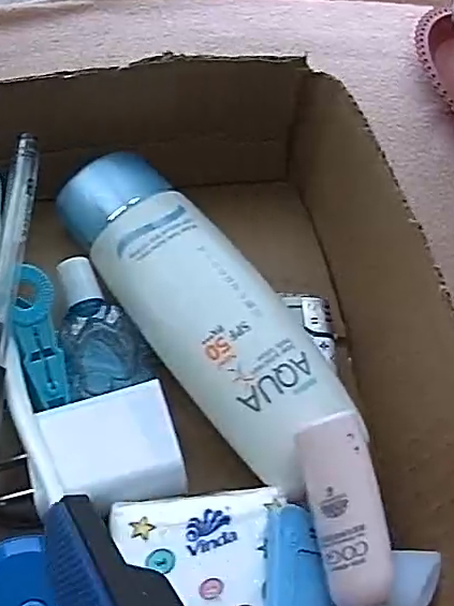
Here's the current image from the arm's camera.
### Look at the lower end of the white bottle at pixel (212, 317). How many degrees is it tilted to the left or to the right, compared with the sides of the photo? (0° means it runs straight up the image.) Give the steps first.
Ends: lower (328, 476); upper (83, 168)
Result: To the right by 38°.

